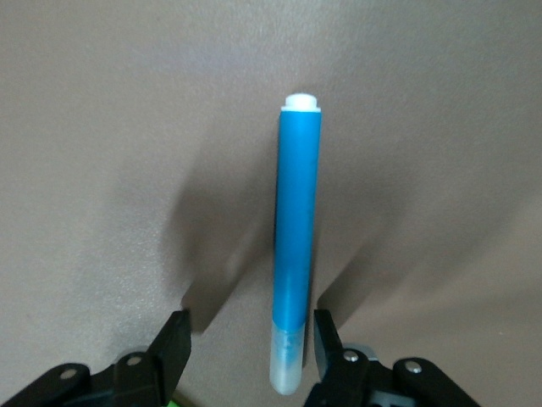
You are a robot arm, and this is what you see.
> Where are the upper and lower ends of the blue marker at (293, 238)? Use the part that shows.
(302, 93) and (284, 394)
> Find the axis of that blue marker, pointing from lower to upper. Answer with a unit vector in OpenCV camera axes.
x=0.04, y=-0.96, z=-0.29
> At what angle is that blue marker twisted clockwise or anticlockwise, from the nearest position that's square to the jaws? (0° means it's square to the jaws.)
Clockwise by 3 deg
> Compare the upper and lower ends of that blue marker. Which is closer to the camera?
Upper
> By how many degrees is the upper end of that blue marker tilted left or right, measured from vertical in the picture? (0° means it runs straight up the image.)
Right by 3 deg
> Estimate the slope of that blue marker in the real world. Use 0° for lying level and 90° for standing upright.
3 deg
